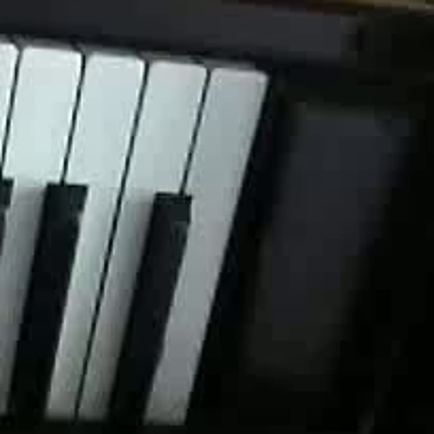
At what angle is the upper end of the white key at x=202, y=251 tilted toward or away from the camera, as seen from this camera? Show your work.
Ends: upper x=238, y=67; lower x=168, y=426
Axis, lower to upper (right, down, forward): (0.18, -0.95, -0.27)
Result: Toward by 17 degrees
